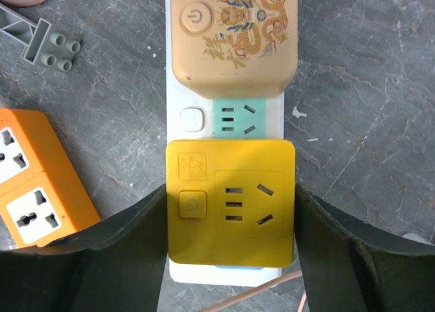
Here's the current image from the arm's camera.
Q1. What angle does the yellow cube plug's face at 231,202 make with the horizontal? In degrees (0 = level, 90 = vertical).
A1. 2°.

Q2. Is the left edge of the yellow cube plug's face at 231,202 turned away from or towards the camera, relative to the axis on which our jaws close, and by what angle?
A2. Away from the camera by 4°.

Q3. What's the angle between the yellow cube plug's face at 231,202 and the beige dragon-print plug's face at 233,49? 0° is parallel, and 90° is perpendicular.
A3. 2°.

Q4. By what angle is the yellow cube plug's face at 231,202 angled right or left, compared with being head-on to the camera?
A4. Left by 5°.

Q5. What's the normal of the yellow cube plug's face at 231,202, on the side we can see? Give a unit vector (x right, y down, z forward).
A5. x=-0.14, y=0.06, z=-0.99

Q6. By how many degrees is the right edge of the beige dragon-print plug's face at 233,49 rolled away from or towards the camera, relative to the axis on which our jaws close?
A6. Towards the camera by 5°.

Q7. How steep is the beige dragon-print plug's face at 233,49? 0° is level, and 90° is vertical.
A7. 2°.

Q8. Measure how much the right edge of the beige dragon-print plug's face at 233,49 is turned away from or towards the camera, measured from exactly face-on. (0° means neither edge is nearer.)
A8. Towards the camera by 5°.

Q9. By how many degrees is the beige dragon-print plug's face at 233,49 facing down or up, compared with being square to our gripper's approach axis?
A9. Up by 45°.

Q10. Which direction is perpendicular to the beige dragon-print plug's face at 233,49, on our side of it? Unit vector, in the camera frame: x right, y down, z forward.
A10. x=-0.15, y=0.09, z=-0.98

